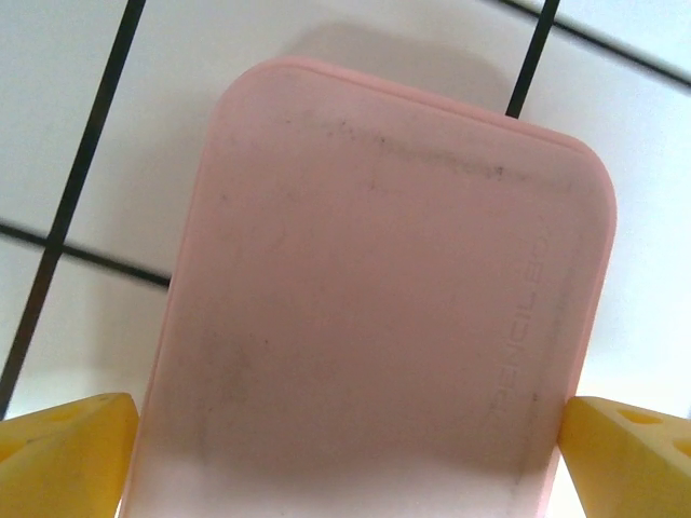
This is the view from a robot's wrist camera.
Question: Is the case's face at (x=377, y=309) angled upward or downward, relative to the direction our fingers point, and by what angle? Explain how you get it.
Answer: Normal (right, down, forward): x=0.08, y=0.06, z=-0.99
Fingers: x=0.00, y=-0.44, z=0.90
Result: 23° upward.

